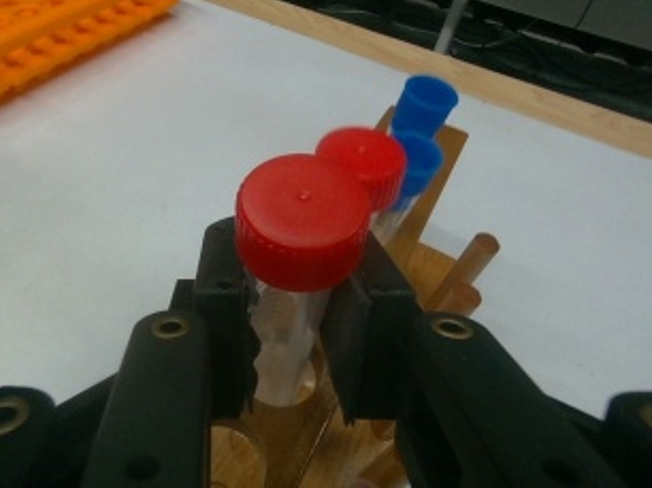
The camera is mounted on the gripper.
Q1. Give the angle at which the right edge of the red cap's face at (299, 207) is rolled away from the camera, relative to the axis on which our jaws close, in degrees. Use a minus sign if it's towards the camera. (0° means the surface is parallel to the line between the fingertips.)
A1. -1

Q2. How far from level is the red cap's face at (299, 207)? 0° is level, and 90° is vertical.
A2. 8°.

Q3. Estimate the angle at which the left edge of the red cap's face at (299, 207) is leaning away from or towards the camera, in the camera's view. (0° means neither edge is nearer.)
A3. 7° towards.

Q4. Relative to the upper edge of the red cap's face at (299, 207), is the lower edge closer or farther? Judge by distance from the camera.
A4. Closer.

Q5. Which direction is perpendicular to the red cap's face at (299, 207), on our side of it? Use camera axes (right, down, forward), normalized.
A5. (0.15, -0.54, -0.83)

